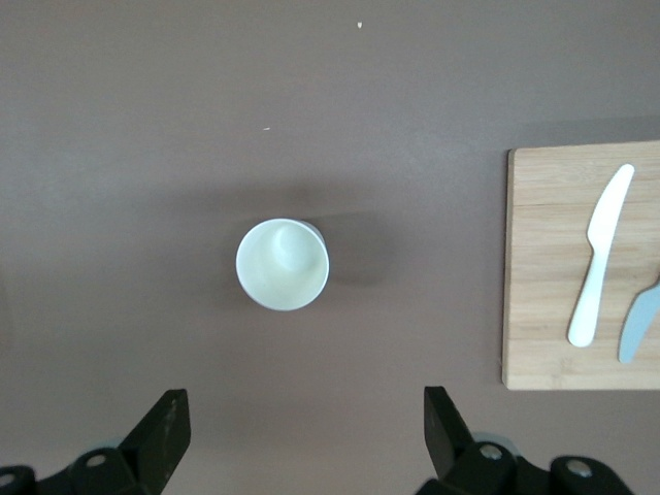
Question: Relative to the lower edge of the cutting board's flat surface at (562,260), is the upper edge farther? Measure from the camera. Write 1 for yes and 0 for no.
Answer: 0

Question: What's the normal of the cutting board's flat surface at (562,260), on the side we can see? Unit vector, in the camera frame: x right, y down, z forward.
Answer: x=-0.09, y=0.18, z=-0.98

